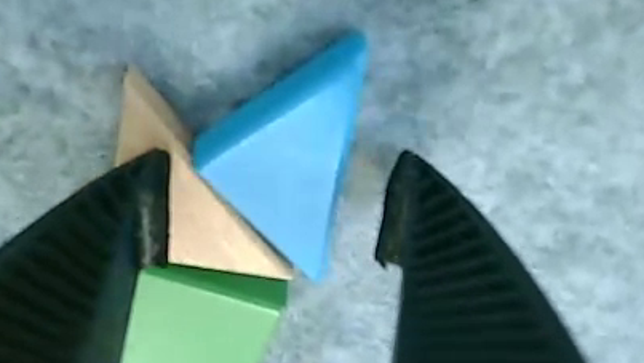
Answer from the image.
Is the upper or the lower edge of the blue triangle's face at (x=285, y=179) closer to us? upper
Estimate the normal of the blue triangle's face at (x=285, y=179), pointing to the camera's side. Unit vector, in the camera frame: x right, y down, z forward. (0.03, 0.63, -0.77)
